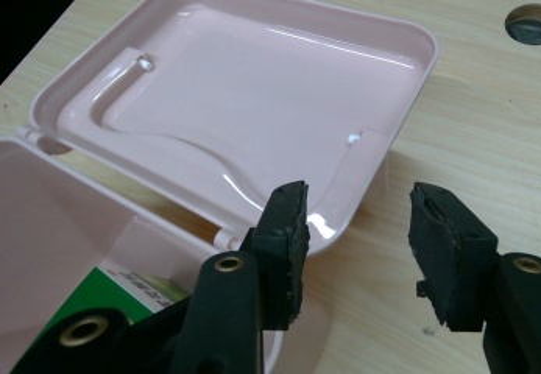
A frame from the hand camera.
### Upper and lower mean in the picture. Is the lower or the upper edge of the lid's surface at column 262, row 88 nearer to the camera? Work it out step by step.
Normal (right, down, forward): x=-0.27, y=-0.44, z=-0.86
Result: lower

